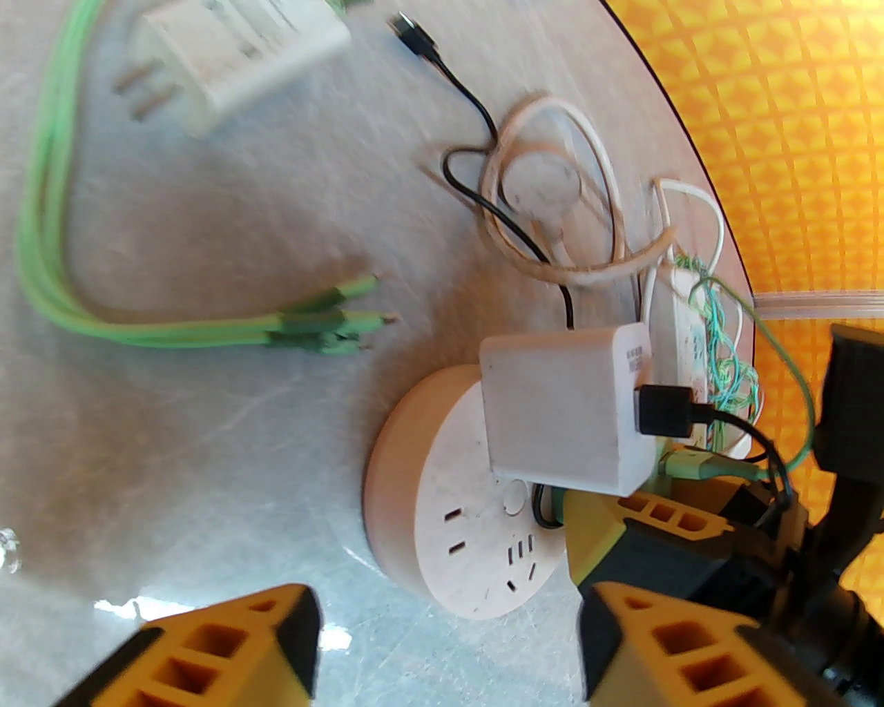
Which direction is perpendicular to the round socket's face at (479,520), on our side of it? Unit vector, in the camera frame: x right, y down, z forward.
x=0.65, y=-0.01, z=-0.76
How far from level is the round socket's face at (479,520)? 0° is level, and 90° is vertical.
3°.
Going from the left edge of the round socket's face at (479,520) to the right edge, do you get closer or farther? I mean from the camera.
Farther.
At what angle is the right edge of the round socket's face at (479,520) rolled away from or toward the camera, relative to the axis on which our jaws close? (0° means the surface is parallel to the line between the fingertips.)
37° away from the camera.
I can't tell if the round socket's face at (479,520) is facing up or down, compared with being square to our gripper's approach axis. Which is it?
Up.
